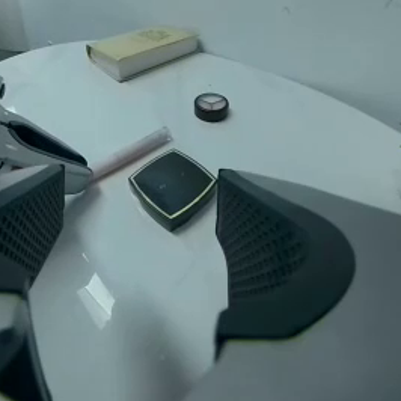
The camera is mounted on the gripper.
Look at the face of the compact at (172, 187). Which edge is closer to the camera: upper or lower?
the lower edge
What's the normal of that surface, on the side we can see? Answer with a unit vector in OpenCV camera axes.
x=0.07, y=-0.54, z=-0.84
